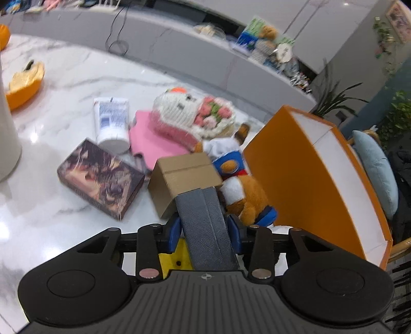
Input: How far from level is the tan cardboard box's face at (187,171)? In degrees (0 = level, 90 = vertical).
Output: 3 degrees.
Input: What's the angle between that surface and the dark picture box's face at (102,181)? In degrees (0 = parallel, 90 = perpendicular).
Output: 3 degrees.
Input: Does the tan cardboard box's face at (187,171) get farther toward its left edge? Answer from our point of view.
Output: No.
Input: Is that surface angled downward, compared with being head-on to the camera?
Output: No.
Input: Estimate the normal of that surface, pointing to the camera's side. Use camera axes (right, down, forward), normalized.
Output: [0.37, -0.57, -0.74]
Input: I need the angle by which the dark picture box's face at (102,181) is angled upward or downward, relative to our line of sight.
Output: 29 degrees upward.
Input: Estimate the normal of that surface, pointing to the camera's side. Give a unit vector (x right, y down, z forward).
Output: [0.41, -0.54, -0.74]
